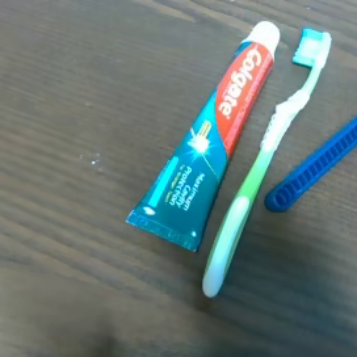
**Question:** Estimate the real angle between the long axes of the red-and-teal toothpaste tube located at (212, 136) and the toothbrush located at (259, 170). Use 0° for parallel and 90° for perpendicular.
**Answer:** 8 deg

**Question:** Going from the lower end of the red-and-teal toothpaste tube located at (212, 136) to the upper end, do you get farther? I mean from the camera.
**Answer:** yes

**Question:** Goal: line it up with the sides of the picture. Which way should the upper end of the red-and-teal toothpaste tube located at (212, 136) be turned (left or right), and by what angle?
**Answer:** turn it 28 deg left

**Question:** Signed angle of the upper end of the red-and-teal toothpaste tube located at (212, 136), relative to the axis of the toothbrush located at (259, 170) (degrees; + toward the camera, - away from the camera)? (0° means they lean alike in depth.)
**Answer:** 7

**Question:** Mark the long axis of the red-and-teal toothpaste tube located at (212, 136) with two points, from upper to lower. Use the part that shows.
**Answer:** (272, 23) and (159, 238)

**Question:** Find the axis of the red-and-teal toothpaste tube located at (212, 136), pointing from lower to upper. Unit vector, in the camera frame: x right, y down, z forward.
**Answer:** [0.43, -0.80, 0.42]

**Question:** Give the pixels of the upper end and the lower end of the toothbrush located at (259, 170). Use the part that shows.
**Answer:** (328, 34) and (198, 292)

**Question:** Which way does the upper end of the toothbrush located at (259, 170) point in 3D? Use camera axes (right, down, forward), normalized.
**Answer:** [0.45, -0.72, 0.53]

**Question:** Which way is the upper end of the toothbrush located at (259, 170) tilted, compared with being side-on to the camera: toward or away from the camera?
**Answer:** away

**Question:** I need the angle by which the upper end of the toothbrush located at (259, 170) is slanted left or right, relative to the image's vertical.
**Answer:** 27 deg right

